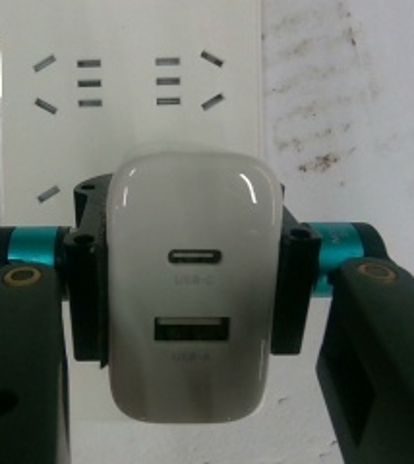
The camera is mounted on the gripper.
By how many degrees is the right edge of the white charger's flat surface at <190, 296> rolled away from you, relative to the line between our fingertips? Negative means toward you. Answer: -3
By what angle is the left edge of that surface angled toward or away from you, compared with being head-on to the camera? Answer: toward by 4 degrees
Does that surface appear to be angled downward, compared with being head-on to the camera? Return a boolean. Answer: true
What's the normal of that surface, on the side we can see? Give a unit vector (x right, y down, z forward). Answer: x=0.11, y=0.19, z=-0.97
